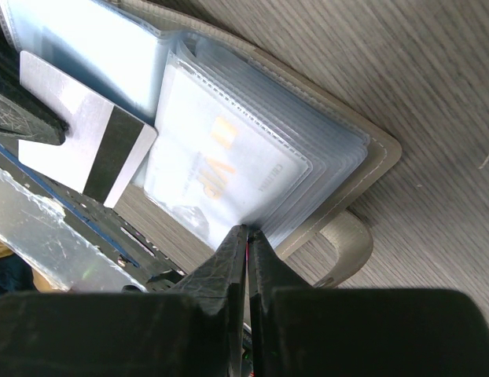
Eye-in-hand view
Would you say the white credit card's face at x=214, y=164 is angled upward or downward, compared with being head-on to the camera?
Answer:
downward
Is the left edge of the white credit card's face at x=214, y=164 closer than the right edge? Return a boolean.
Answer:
false
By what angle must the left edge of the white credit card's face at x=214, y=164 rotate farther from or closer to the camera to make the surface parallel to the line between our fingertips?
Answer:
turn it 31° closer to the camera
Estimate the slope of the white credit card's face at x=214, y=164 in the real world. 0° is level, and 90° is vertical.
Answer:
4°
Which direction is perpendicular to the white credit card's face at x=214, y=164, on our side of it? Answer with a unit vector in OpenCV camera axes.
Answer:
(-0.53, 0.61, -0.59)
